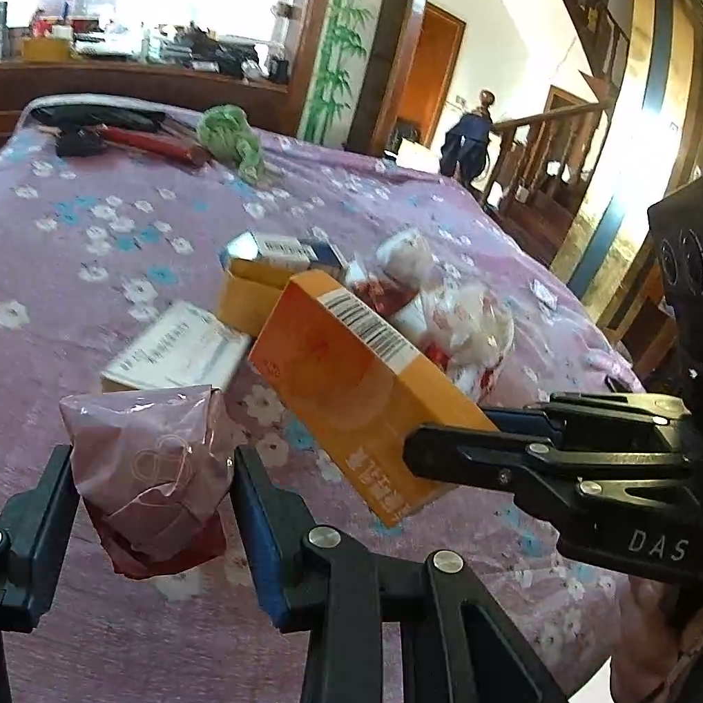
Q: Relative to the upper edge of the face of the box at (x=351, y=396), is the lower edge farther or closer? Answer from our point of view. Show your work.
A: Normal (right, down, forward): x=-0.40, y=0.15, z=-0.90
Result: farther
